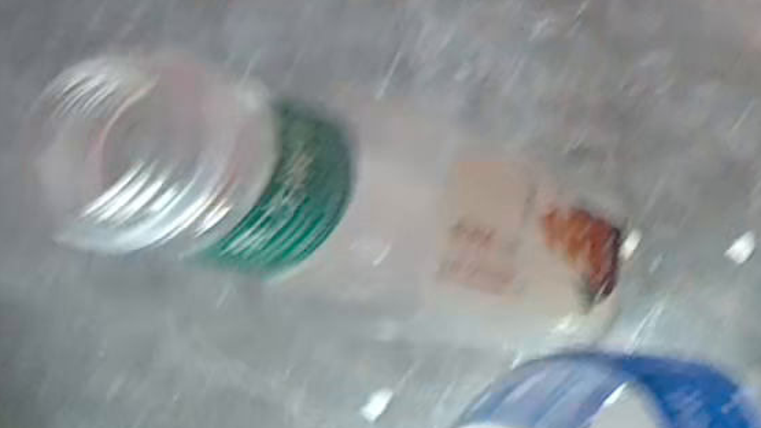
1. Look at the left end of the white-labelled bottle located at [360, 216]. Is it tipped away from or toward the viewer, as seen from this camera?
toward
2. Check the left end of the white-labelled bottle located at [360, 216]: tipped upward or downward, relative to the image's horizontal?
up
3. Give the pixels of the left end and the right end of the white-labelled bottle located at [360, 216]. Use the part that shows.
[31, 114] and [618, 296]
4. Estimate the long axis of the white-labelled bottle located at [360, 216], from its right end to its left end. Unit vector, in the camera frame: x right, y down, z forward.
(-0.70, -0.27, -0.66)
